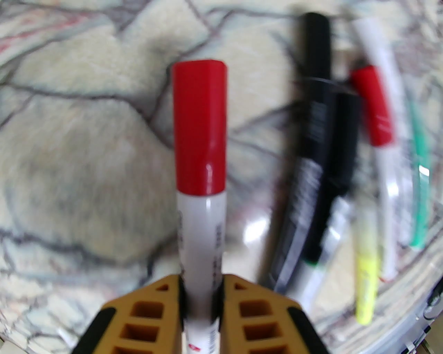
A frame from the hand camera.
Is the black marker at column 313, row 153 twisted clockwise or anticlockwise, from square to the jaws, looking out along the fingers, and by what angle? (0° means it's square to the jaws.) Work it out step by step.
Ends: upper column 318, row 13; lower column 276, row 292
Axis, lower to upper (right, down, forward): [0.11, -0.96, -0.24]
Fingers: [-0.12, -0.48, 0.87]
Result: 5 degrees clockwise
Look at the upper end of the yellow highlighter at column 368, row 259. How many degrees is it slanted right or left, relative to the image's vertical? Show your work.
Ends: upper column 363, row 192; lower column 362, row 325
Result: 1 degree right
